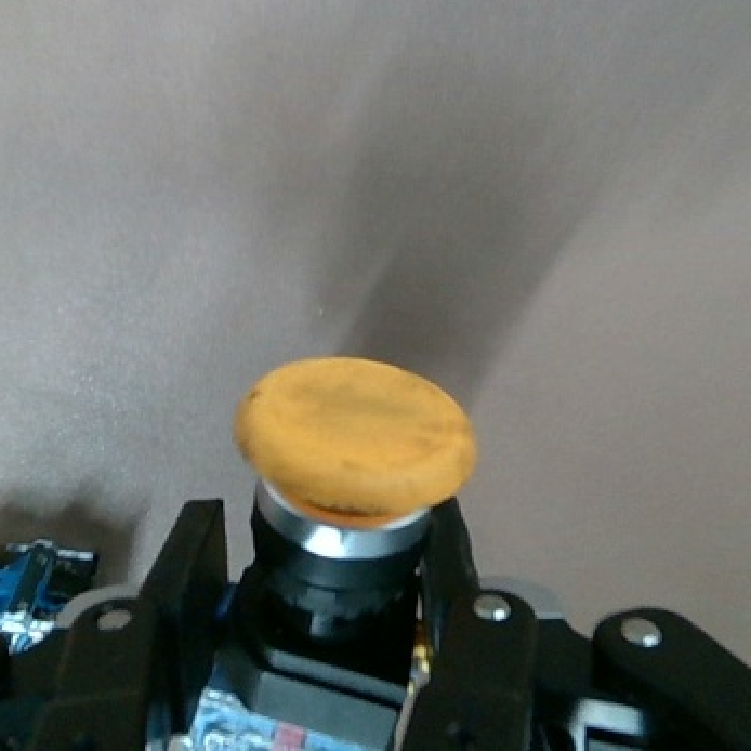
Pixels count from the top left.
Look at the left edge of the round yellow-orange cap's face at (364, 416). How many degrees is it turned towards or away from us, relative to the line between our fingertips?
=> 10° towards us
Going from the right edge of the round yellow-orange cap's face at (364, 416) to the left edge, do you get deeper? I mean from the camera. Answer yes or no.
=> no
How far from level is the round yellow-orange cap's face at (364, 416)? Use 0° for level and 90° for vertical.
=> 77°
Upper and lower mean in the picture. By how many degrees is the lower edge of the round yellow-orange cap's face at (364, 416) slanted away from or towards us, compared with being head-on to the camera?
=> 48° towards us
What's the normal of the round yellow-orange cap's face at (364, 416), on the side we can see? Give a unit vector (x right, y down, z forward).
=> (0.16, -0.77, -0.62)
